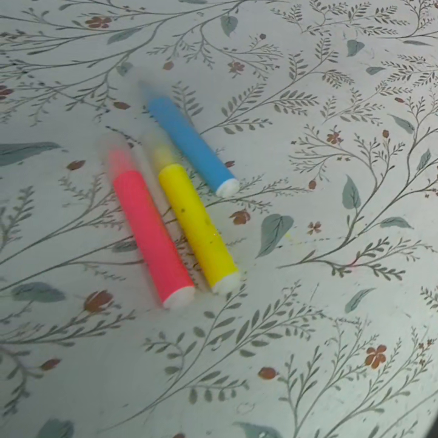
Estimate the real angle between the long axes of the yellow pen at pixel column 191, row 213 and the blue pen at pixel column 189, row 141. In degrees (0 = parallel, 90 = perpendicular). 8 deg
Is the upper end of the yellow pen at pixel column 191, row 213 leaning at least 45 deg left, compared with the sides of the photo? no
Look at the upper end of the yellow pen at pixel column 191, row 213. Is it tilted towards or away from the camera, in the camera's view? away from the camera
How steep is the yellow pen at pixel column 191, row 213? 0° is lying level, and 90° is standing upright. 0 deg
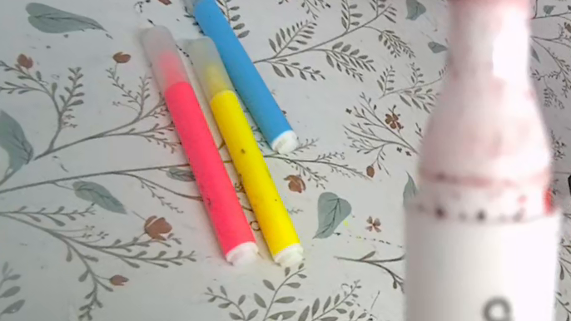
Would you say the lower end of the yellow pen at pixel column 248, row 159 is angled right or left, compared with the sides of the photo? right
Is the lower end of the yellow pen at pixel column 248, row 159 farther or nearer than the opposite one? nearer
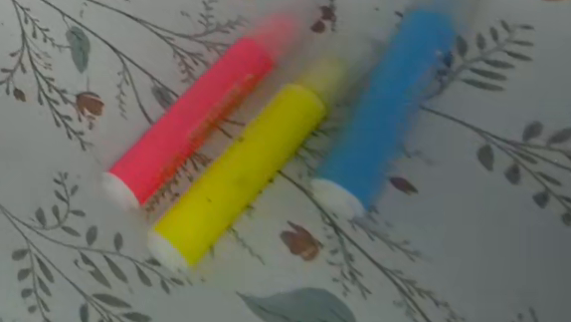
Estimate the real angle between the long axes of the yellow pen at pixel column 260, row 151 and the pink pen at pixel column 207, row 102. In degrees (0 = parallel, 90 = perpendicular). 1 deg
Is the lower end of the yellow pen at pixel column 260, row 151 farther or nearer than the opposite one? nearer
